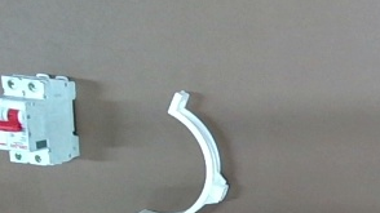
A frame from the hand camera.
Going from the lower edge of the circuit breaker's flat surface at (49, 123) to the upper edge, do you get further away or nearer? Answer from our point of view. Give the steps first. Normal (right, down, forward): (0.90, 0.09, -0.42)
Result: nearer
